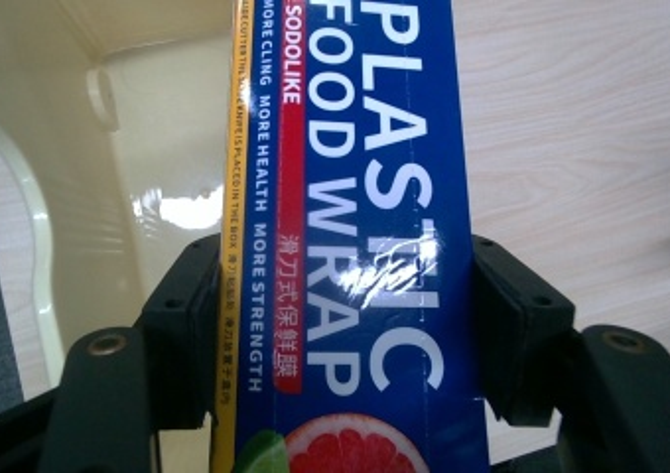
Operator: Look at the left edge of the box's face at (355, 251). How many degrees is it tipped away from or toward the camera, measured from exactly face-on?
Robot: 11° toward the camera
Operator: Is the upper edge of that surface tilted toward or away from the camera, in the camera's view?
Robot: away from the camera
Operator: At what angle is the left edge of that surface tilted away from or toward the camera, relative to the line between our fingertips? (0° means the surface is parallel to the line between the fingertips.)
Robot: 3° toward the camera
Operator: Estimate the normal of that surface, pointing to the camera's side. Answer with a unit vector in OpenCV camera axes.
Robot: x=0.14, y=-0.25, z=-0.96
